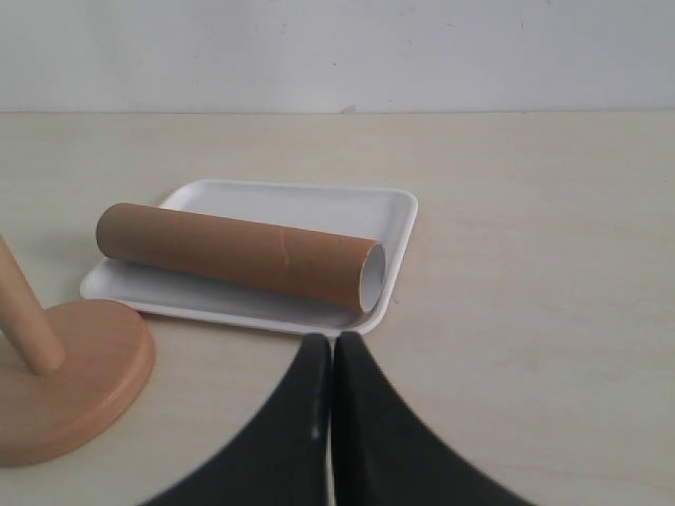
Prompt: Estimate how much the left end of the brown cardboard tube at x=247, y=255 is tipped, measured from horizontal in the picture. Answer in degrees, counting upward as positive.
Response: 11

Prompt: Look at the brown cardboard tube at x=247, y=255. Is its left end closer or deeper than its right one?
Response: Deeper.

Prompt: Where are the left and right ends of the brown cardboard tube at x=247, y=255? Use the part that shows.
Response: x=97, y=226 and x=383, y=280

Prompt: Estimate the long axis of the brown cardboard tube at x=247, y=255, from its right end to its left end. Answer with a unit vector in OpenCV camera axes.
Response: x=-0.89, y=-0.15, z=0.43

